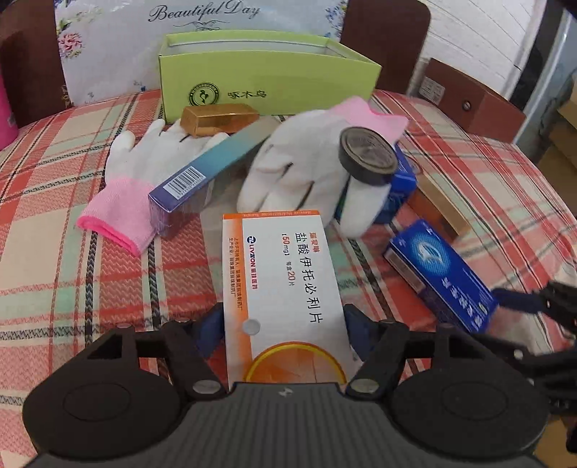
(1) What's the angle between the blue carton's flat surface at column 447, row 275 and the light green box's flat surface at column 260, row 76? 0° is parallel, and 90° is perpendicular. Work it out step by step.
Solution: Normal (right, down, forward): [0.17, -0.62, -0.77]
Other normal: [0.33, 0.79, -0.52]
Result: 88 degrees
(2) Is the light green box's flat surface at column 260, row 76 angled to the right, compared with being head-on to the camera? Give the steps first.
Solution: Normal (right, down, forward): [0.33, 0.79, -0.52]
Result: Yes
